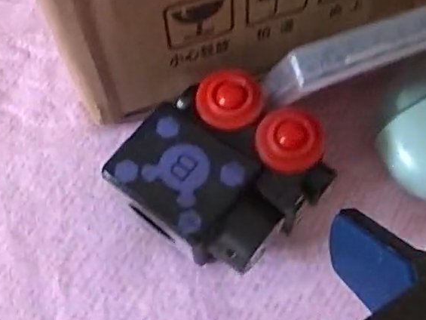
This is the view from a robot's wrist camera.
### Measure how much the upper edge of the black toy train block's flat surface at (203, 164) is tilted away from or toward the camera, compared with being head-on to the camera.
Away from the camera by 22 degrees.

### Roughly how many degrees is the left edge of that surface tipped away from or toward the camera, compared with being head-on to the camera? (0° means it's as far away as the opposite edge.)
Away from the camera by 4 degrees.

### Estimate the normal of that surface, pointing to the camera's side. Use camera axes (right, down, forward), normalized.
(-0.05, -0.37, -0.93)

